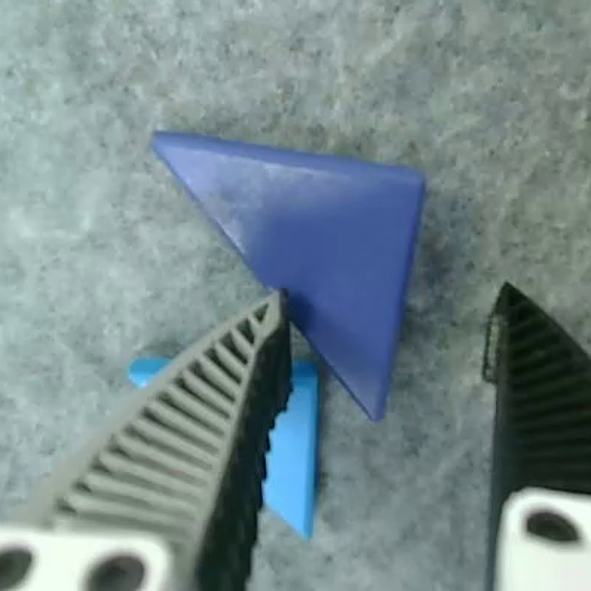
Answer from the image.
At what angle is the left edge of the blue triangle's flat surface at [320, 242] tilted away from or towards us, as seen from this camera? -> away by 6 degrees
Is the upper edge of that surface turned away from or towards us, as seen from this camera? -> towards
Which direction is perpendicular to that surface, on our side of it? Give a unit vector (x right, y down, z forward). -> [-0.13, 0.30, -0.95]
